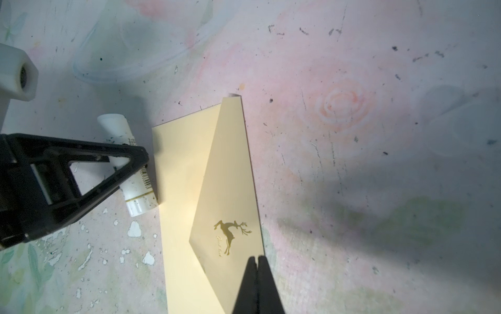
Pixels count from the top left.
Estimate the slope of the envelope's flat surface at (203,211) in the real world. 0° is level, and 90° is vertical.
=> 1°
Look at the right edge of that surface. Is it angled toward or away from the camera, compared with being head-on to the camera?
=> toward the camera
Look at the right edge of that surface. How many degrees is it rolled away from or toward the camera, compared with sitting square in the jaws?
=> toward the camera by 20°
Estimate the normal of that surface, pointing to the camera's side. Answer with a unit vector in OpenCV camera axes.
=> (-0.36, -0.11, -0.93)
